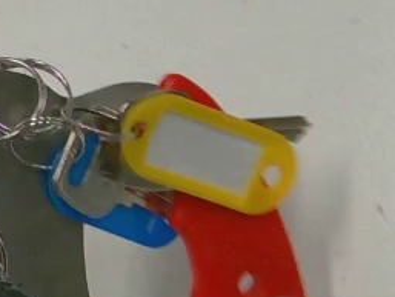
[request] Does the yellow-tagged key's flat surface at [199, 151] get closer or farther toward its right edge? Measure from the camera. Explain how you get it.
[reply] Normal (right, down, forward): (0.48, 0.07, -0.88)
Result: farther
